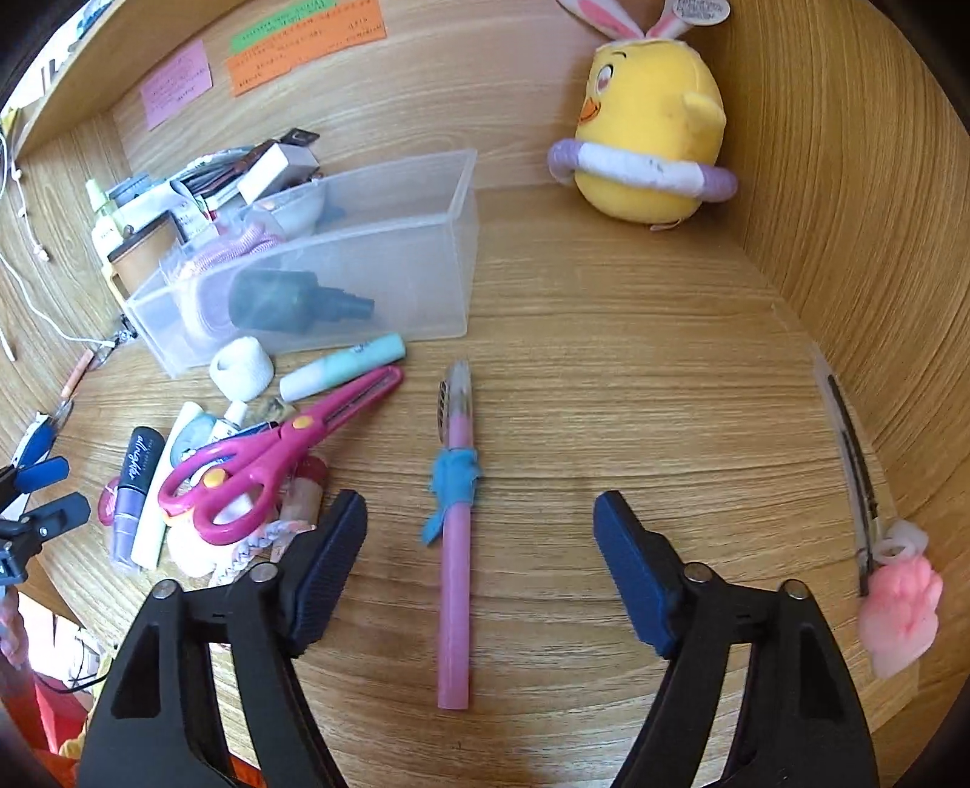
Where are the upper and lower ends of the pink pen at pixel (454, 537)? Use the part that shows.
(457, 360) and (455, 710)

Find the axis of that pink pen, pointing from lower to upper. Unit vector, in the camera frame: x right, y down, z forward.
(-0.03, -0.76, 0.65)

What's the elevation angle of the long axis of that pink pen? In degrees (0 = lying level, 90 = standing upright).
2 deg

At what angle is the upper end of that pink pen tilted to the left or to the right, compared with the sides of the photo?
0 deg

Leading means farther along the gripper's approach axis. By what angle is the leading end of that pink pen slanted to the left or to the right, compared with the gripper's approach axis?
2 deg left

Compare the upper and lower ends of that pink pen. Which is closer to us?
lower

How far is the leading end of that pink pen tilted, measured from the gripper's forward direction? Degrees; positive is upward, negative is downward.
36

